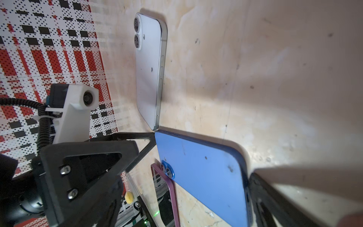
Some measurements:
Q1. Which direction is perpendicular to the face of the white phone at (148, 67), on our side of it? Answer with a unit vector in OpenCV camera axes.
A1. (-0.76, 0.27, -0.59)

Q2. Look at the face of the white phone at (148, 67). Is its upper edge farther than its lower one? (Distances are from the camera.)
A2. No.

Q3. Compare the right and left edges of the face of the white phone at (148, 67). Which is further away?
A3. Left.

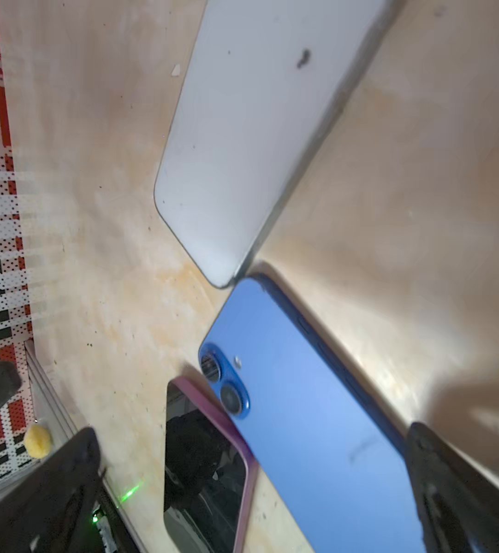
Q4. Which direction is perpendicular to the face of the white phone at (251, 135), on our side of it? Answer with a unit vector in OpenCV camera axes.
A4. (-0.66, 0.22, -0.72)

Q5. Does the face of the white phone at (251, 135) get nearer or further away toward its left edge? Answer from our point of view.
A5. Further away.

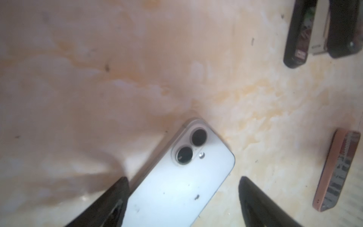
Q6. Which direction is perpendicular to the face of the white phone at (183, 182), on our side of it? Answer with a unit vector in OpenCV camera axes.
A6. (0.36, 0.20, -0.91)

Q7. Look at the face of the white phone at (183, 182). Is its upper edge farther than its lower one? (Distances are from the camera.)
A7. No.

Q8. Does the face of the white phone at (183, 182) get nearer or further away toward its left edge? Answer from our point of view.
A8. Nearer.

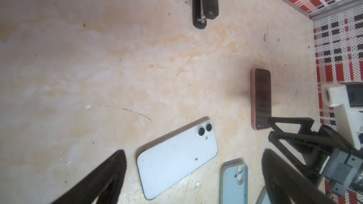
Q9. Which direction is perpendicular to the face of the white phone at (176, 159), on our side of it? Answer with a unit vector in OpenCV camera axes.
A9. (0.44, 0.10, -0.89)

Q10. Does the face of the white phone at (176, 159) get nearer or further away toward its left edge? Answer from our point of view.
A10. Nearer.

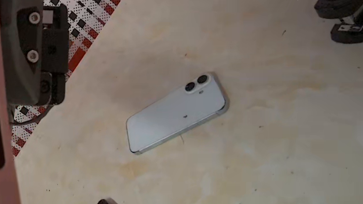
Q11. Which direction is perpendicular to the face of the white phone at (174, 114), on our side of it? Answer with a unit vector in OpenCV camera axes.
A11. (-0.55, -0.50, -0.67)

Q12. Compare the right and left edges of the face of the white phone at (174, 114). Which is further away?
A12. Left.

